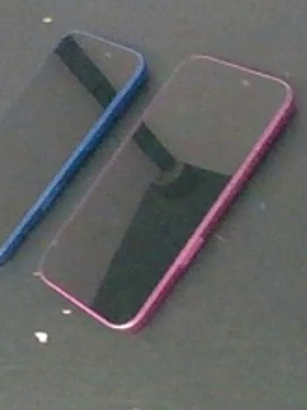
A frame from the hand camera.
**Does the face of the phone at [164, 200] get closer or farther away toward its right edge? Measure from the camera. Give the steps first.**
Normal (right, down, forward): x=-0.40, y=-0.46, z=-0.79
Result: Closer

